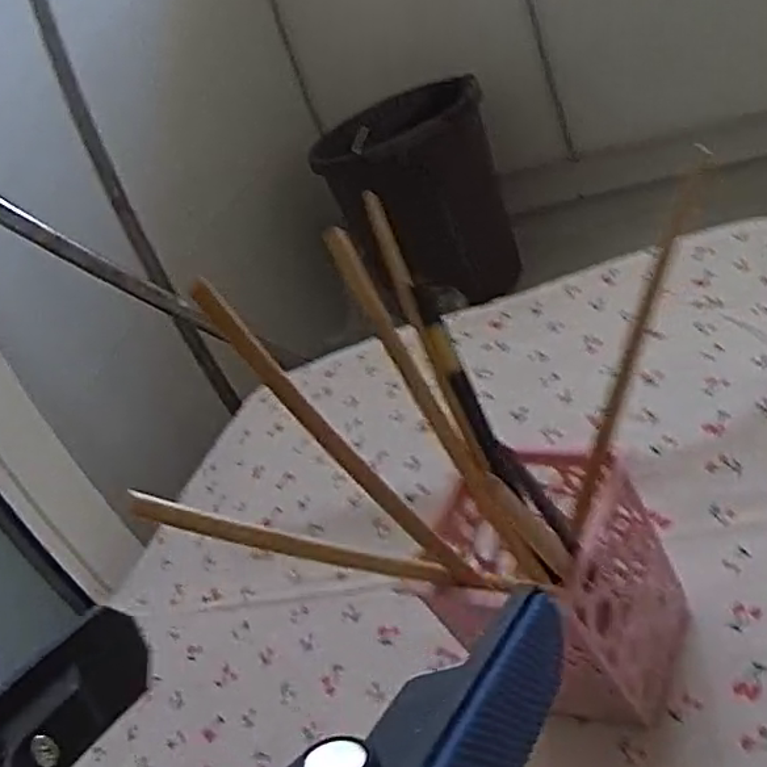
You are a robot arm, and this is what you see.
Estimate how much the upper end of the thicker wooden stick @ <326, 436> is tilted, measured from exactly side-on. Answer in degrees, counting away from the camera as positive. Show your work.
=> Ends: upper <195, 283>; lower <471, 578>
Axis, lower to upper (right, down, forward): (-0.67, -0.71, -0.21)
Result: -13
